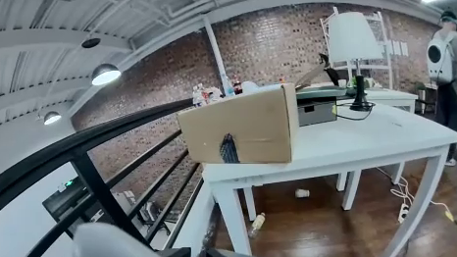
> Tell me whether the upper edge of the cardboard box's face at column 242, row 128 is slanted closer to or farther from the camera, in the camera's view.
Closer.
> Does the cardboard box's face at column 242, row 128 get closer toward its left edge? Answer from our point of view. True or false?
False.
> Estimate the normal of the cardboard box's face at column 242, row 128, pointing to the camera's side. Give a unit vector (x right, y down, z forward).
x=-0.43, y=0.27, z=-0.86
